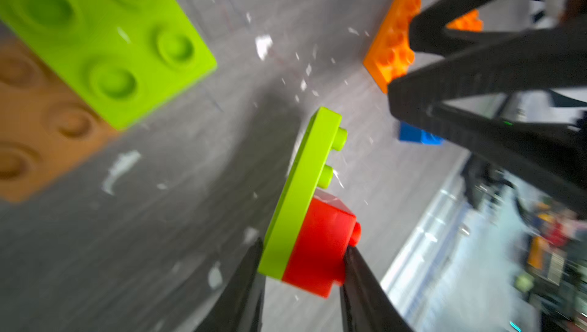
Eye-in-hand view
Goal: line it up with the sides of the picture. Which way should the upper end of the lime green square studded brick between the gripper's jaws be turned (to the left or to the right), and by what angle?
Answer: Turn it to the left by 23°
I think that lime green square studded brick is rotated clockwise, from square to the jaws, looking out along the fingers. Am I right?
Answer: Yes
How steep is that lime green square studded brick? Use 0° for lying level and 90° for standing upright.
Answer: 1°
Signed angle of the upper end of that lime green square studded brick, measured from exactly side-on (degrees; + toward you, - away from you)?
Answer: -2
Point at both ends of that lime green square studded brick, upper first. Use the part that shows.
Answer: (x=333, y=111) and (x=264, y=274)
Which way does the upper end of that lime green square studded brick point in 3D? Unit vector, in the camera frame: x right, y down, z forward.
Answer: [0.42, -0.90, 0.11]
